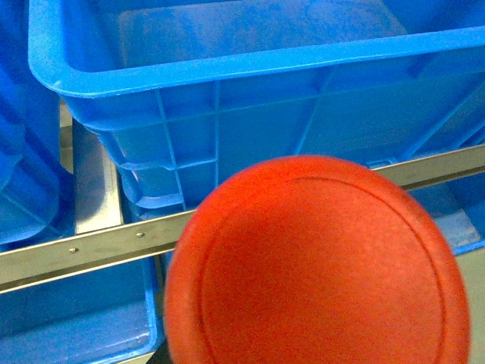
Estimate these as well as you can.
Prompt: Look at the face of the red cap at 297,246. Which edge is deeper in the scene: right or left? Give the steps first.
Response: Normal (right, down, forward): (0.07, -0.23, -0.97)
Result: right

